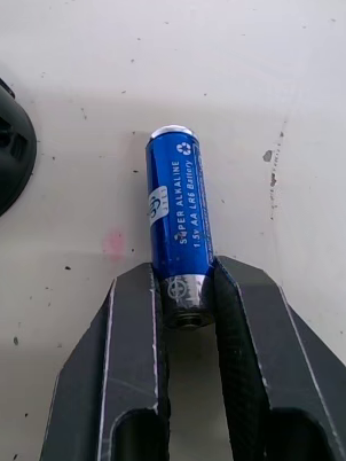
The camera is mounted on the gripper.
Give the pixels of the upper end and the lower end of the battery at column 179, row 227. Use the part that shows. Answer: column 168, row 125 and column 190, row 327
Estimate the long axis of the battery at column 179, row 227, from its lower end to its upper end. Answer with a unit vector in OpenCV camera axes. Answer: x=-0.09, y=-0.87, z=0.48
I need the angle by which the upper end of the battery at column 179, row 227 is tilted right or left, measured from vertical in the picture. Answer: 6° left
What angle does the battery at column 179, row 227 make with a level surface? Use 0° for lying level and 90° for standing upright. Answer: 1°
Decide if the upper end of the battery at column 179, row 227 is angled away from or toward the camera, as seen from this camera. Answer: Away
